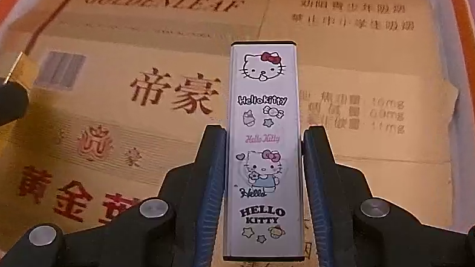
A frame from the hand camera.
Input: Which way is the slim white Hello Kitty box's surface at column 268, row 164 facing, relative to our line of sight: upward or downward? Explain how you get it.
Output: Normal (right, down, forward): (-0.10, -0.35, -0.93)
Result: Up.
